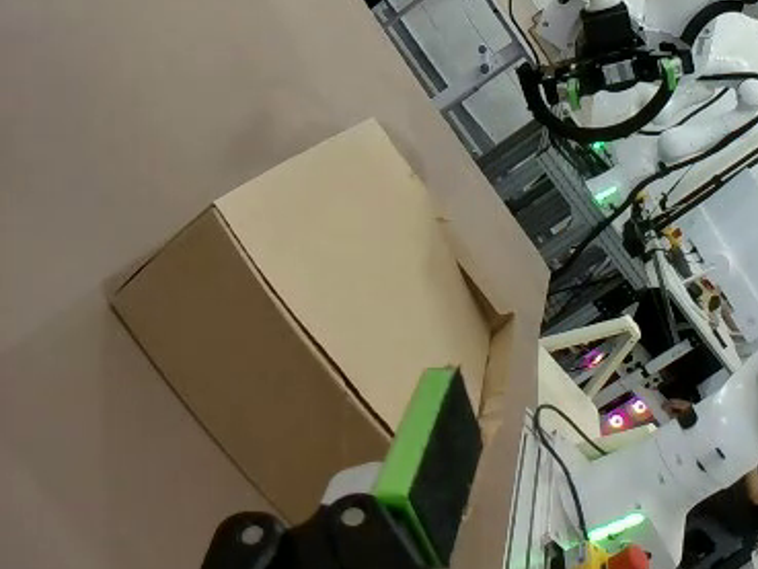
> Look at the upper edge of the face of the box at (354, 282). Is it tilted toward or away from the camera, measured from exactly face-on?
Away from the camera
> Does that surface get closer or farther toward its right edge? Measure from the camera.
Farther
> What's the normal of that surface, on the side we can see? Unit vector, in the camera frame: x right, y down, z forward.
[0.77, -0.49, -0.40]
